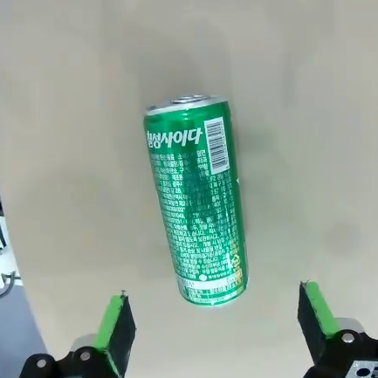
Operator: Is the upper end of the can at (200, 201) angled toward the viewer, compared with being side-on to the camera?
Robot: yes
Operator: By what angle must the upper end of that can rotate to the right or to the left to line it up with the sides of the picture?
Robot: turn it right by 10°
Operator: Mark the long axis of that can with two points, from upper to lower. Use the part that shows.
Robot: (182, 97) and (219, 305)
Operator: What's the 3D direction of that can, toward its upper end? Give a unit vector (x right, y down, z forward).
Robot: (-0.17, -0.93, -0.31)
